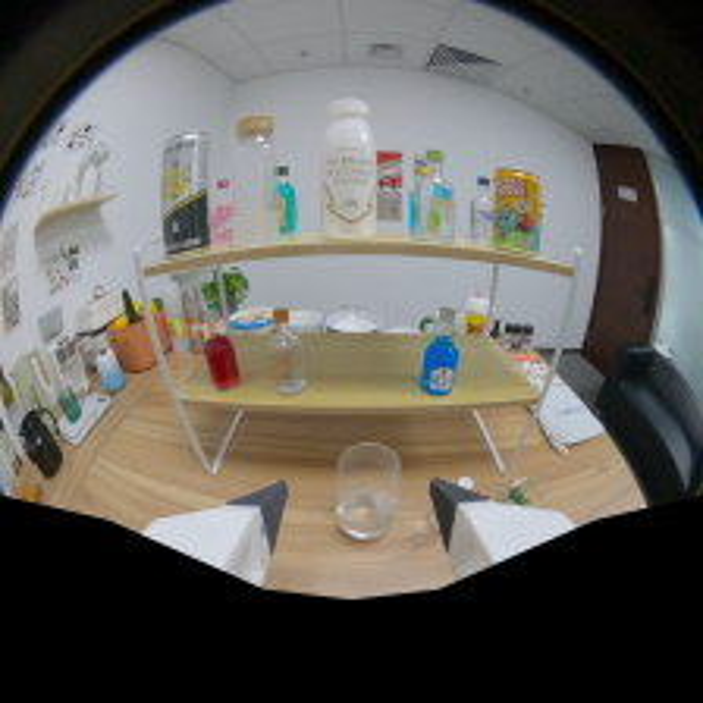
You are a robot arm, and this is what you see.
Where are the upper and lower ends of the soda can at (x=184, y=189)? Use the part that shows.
(x=189, y=133) and (x=187, y=248)
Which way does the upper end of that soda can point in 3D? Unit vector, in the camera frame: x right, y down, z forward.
x=0.03, y=-0.87, z=-0.49
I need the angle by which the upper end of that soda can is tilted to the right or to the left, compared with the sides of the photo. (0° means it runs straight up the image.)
1° to the right
